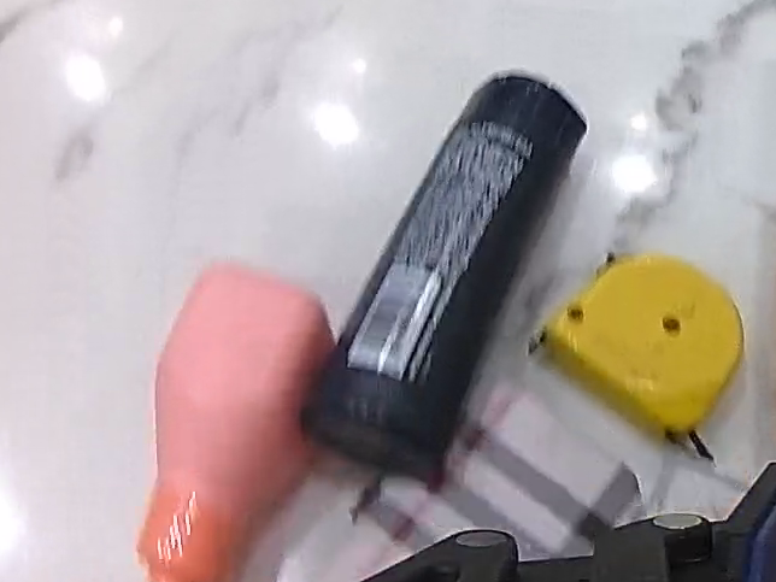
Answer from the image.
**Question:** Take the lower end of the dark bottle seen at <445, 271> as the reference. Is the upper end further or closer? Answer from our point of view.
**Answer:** further

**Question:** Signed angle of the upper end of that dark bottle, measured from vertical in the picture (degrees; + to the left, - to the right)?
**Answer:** -26

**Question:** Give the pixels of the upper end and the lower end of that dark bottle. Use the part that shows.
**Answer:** <546, 82> and <360, 466>

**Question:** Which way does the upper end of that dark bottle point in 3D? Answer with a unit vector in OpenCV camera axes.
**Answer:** [0.41, -0.75, 0.53]

